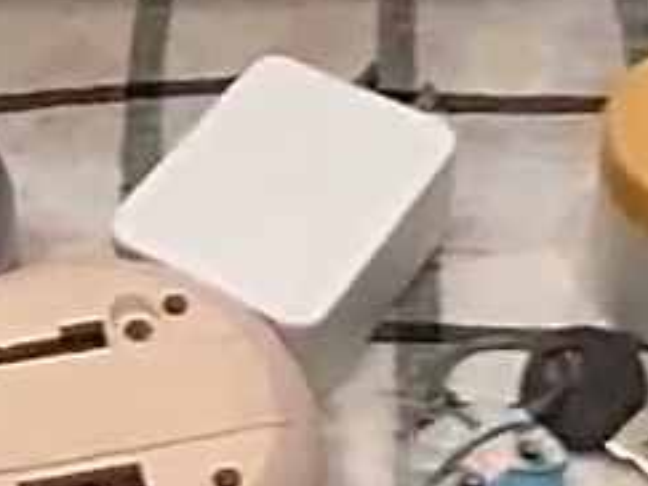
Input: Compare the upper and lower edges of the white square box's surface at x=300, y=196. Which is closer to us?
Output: the lower edge
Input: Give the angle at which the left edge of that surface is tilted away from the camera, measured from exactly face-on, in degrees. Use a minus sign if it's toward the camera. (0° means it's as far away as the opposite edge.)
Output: 3
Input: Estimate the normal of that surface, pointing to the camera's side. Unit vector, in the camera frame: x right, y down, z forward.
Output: x=-0.02, y=-0.64, z=-0.76
